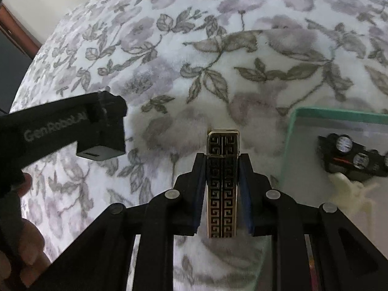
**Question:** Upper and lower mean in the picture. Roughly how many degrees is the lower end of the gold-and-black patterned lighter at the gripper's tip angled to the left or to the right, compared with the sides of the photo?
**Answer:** 0°

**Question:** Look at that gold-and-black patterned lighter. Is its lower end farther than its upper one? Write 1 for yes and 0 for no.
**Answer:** 1

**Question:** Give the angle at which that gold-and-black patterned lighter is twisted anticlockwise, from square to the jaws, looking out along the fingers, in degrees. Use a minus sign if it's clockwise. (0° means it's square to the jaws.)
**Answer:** 0

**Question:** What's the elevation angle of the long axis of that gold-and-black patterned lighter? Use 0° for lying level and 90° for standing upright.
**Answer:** 24°

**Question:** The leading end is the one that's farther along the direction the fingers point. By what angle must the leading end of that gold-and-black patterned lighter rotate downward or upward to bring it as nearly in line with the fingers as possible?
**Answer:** Turn it 75° downward

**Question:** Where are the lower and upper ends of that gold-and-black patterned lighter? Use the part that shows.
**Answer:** (x=222, y=238) and (x=222, y=129)

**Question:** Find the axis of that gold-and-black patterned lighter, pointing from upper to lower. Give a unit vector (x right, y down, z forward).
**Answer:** x=0.02, y=0.98, z=0.19

